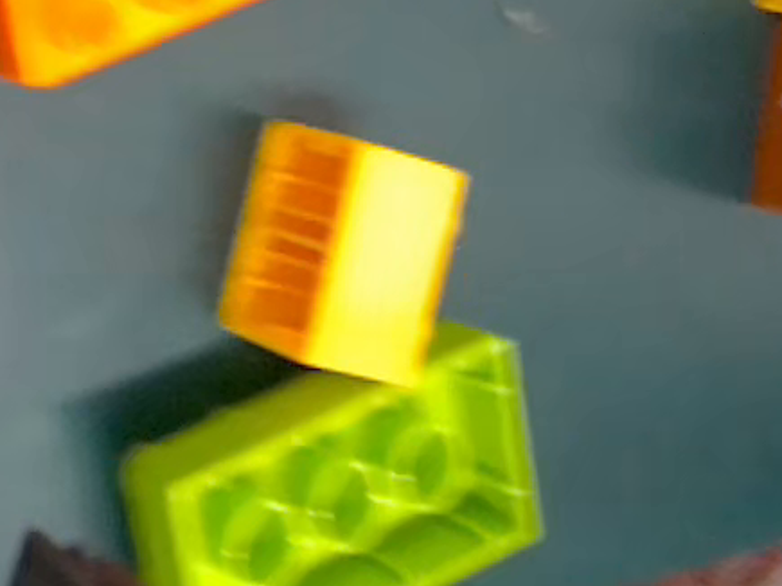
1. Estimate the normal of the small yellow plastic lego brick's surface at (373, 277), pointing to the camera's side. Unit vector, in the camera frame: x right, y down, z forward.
x=0.71, y=0.31, z=-0.63
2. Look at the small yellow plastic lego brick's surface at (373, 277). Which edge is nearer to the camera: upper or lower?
Upper.
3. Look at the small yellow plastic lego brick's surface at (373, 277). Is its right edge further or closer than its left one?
Further.
